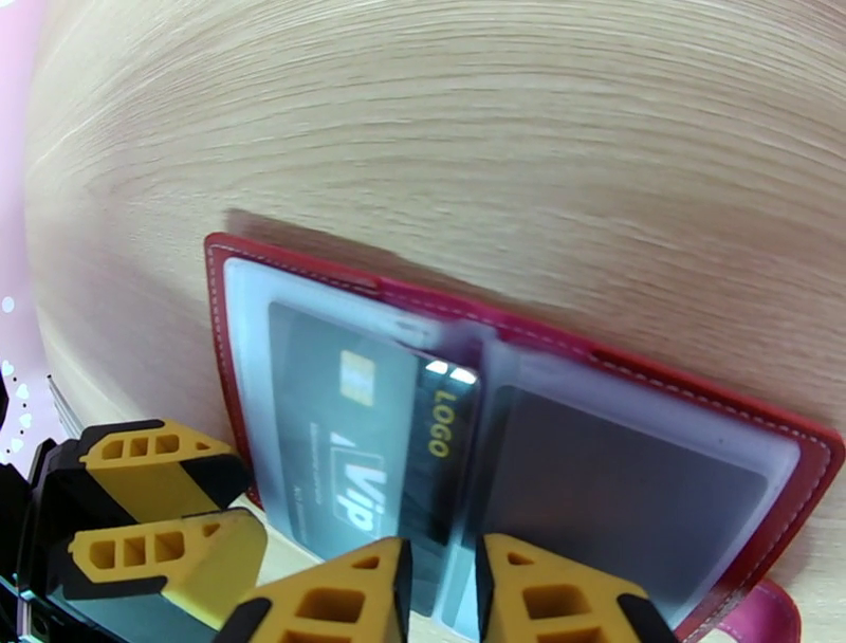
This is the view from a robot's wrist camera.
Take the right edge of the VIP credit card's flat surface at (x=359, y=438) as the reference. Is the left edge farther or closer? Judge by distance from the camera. Farther.
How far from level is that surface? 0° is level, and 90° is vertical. 1 degree.
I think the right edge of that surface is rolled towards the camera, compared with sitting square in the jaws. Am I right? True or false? True.
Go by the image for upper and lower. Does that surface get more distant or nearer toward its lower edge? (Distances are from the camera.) More distant.
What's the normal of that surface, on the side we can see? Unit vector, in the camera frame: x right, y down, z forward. (-0.49, 0.28, -0.82)
